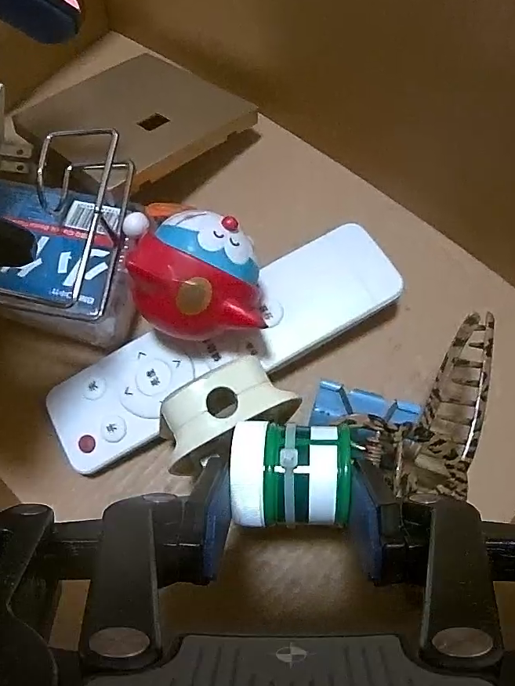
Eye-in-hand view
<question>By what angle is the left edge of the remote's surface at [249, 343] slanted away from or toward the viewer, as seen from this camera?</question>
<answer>away by 8°</answer>
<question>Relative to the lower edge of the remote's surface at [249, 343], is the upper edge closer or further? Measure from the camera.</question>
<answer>further</answer>
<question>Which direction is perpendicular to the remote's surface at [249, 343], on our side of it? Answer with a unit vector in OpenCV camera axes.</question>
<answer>x=-0.11, y=-0.36, z=-0.92</answer>
